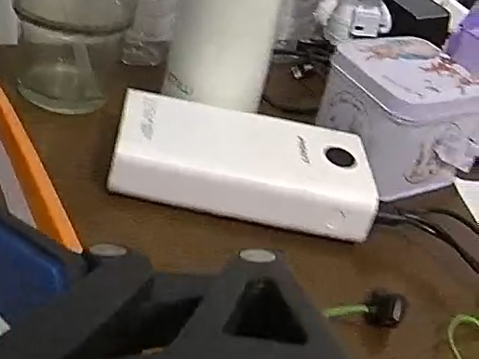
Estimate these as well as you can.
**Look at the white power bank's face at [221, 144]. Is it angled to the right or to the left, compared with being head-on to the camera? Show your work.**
Normal (right, down, forward): x=0.28, y=-0.76, z=-0.58
Result: to the right

